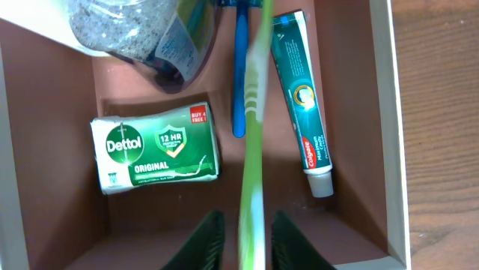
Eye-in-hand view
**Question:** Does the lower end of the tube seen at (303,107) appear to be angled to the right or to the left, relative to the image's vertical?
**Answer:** To the right

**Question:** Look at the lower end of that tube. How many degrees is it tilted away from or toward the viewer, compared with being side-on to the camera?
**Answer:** 7 degrees toward the viewer

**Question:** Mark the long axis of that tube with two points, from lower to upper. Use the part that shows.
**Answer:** (325,196) and (281,15)

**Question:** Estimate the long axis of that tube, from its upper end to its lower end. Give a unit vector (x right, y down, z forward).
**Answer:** (0.22, 0.97, -0.06)

